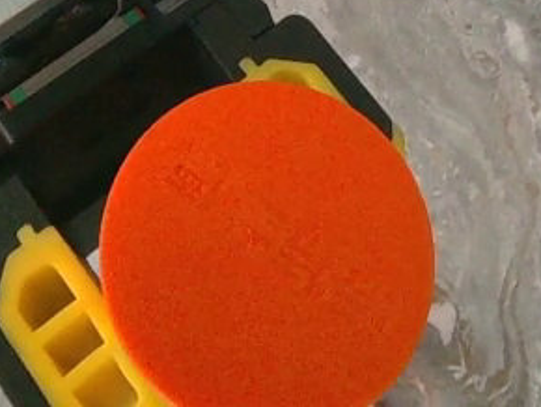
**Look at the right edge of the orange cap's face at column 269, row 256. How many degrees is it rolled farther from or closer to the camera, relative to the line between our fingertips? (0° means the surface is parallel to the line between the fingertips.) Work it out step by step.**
Normal (right, down, forward): [0.12, -0.14, -0.98]
Line between the fingertips: [1.00, -0.02, 0.03]
Result: Farther from the camera by 5°

